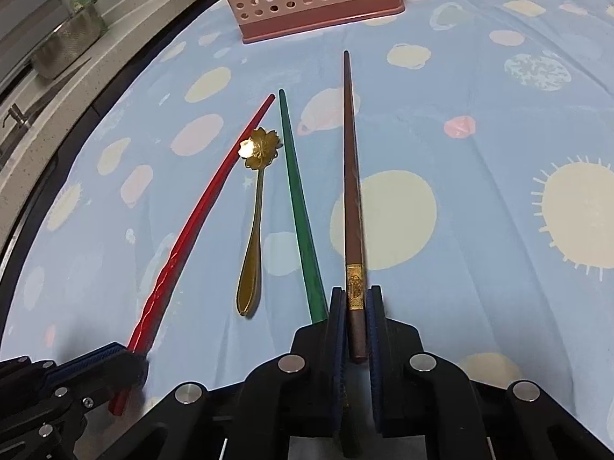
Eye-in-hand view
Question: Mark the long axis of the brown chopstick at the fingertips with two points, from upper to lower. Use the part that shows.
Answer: column 346, row 50 and column 359, row 364

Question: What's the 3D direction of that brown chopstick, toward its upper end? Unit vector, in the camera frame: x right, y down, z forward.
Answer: [0.05, -0.82, 0.56]

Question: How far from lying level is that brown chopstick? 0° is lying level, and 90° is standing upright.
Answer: 2°

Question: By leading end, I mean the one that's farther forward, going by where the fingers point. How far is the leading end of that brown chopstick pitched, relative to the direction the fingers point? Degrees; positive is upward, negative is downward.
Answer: 38

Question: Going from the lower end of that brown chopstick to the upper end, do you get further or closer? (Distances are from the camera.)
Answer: further

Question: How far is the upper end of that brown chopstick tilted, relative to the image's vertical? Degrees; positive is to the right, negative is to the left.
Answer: -2

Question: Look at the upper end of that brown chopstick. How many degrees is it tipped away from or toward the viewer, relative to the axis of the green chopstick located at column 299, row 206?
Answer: 1° away from the viewer

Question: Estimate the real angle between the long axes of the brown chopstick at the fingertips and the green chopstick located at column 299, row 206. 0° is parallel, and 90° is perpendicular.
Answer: 11°

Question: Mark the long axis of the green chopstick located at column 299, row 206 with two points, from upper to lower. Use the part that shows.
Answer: column 281, row 89 and column 321, row 322

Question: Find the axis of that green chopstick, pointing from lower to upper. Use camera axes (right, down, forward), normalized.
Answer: [-0.15, -0.80, 0.58]

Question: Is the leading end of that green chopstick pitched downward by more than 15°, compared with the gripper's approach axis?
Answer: no

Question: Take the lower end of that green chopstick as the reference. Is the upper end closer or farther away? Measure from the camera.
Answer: farther away

